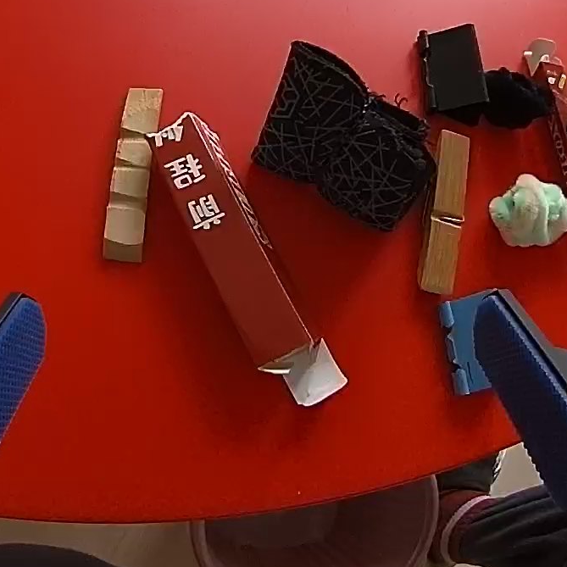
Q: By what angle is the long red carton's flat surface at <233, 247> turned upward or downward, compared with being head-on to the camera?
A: 14 degrees up.
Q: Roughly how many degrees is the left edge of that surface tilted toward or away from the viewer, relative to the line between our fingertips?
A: 3 degrees toward.
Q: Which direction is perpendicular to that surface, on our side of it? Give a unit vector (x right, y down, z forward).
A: x=0.10, y=-0.18, z=-0.98
